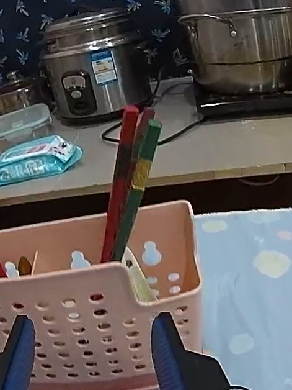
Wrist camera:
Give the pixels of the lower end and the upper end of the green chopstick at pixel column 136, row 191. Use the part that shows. column 115, row 262 and column 156, row 119
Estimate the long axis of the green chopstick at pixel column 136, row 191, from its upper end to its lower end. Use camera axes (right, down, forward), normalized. [-0.25, 0.80, 0.54]
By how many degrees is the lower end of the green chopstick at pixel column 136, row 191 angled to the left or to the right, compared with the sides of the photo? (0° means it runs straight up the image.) 16 deg to the left
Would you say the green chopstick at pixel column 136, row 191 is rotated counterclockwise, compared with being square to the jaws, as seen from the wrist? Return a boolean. false
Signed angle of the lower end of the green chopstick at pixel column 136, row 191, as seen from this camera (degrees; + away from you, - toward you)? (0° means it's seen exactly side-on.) 34
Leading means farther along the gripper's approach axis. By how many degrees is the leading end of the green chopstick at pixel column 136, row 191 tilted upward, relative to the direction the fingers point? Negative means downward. -64
